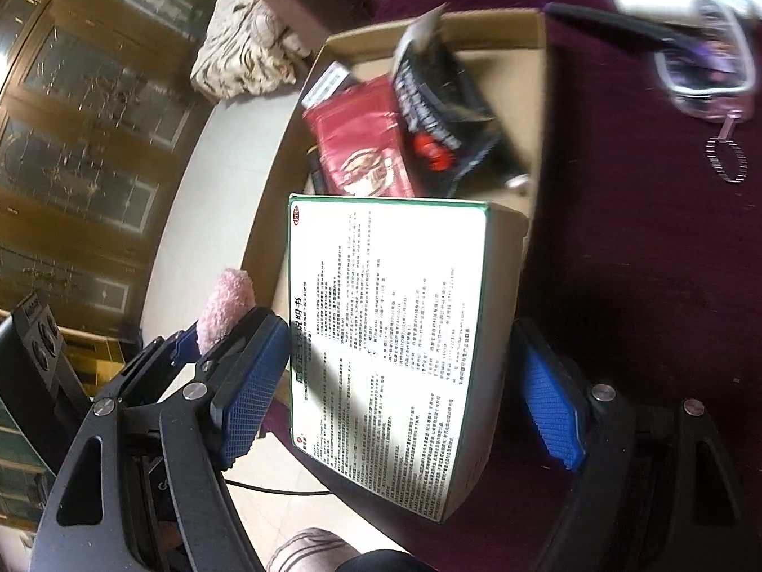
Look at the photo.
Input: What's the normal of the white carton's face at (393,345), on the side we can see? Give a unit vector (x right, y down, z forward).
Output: x=-0.56, y=0.15, z=-0.82
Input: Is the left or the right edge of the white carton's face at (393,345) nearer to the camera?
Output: Right
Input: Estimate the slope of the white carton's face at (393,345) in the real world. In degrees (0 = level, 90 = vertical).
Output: 16 deg
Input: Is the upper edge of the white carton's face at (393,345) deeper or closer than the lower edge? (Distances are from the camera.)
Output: Closer
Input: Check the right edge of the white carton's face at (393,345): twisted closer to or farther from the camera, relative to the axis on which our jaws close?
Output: Closer
